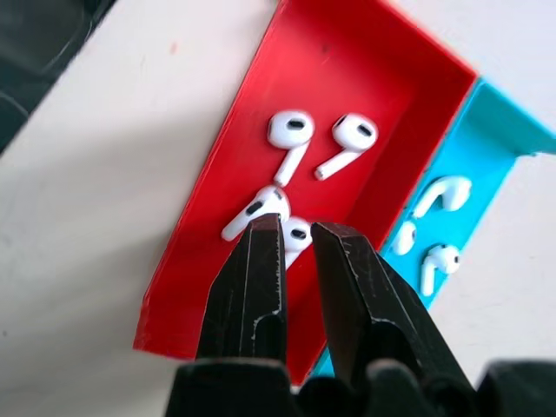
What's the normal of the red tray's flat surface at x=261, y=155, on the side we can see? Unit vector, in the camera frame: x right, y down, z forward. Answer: x=0.24, y=0.26, z=-0.94
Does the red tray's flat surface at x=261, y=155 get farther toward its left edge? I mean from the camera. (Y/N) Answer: N
